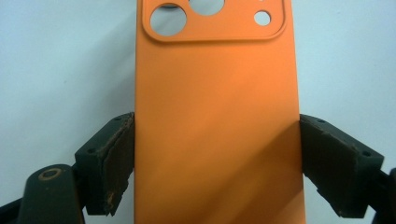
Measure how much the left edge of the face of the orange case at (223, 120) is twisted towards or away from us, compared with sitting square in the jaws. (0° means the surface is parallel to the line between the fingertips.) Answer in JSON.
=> {"direction": "towards", "degrees": 1}
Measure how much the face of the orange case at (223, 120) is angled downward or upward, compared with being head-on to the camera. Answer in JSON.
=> {"direction": "up", "degrees": 1}
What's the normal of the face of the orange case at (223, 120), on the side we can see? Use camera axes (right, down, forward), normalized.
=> x=0.01, y=-0.06, z=-1.00
